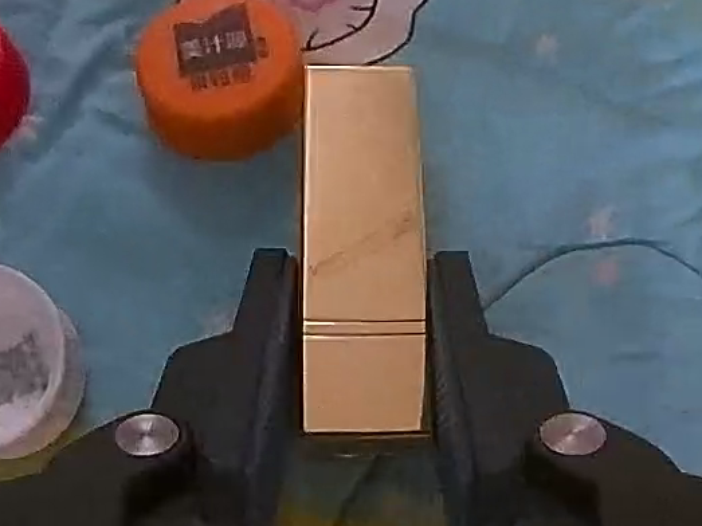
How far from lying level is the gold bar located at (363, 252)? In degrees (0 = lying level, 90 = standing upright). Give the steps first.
Ends: lower (368, 437); upper (358, 66)
Axis, upper to lower (right, down, forward): x=0.02, y=0.94, z=-0.33
Up: x=-0.02, y=-0.33, z=-0.94
Result: 0°
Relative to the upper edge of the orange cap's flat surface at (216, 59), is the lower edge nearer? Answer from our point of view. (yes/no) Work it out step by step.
Normal (right, down, forward): x=-0.04, y=-0.36, z=-0.93
Result: yes
